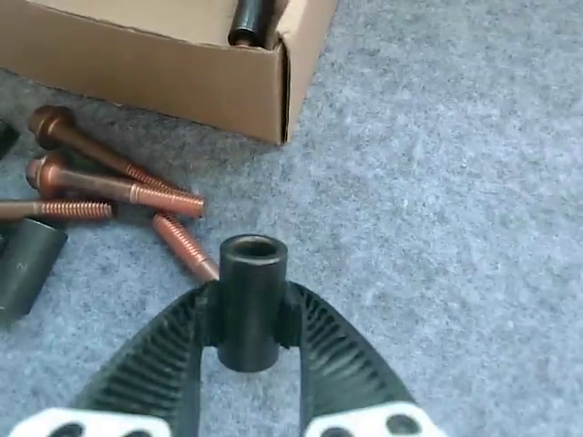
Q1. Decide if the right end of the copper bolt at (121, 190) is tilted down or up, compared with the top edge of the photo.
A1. Down.

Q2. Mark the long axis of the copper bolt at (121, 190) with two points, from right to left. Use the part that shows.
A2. (203, 207) and (26, 170)

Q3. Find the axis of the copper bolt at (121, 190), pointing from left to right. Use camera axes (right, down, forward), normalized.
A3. x=0.98, y=0.20, z=-0.01

